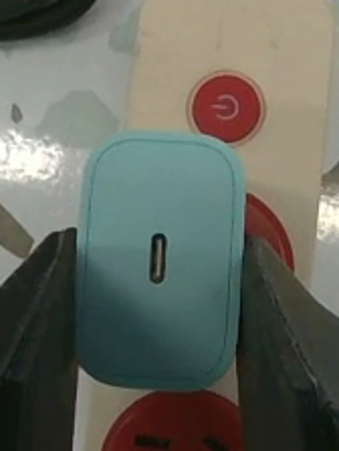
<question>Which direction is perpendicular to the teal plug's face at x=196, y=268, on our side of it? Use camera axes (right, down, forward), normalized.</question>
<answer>[-0.12, 0.00, -0.99]</answer>
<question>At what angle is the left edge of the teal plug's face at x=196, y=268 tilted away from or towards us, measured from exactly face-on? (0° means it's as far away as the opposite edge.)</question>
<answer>Away by 5 deg.</answer>
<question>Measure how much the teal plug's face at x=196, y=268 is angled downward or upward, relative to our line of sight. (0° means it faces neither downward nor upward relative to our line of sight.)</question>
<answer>Down by 3 deg.</answer>
